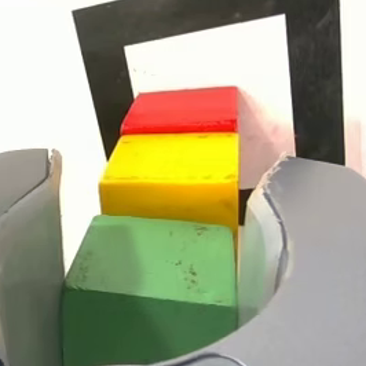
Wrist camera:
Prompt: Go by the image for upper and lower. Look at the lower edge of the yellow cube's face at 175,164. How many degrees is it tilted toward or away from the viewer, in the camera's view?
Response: 69 degrees toward

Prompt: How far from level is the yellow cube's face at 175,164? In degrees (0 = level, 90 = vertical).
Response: 87 degrees

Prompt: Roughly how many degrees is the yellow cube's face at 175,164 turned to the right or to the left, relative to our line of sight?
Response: 5 degrees left

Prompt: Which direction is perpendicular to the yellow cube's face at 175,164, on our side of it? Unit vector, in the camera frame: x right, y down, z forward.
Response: x=-0.02, y=-0.92, z=-0.39

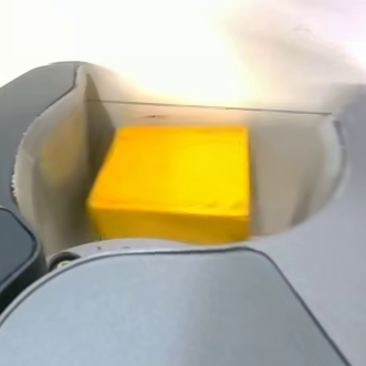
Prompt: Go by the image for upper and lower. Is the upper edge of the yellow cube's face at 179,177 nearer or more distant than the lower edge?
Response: more distant

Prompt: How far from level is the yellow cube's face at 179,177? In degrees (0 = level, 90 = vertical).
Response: 85 degrees

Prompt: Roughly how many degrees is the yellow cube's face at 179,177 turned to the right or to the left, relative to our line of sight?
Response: 3 degrees left

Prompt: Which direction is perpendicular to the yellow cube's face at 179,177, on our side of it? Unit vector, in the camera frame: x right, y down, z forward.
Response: x=-0.03, y=-0.71, z=-0.71

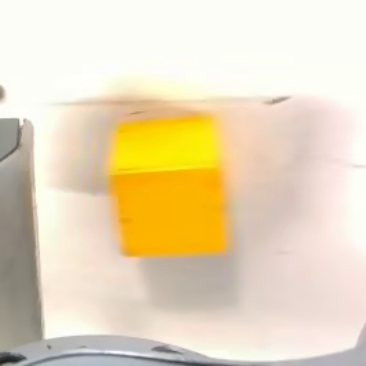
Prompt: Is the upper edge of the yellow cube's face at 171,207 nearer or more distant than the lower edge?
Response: nearer

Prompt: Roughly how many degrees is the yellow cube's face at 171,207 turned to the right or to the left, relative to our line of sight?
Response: 2 degrees right

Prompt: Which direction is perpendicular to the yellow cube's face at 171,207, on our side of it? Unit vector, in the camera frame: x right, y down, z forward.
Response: x=0.05, y=0.56, z=-0.83

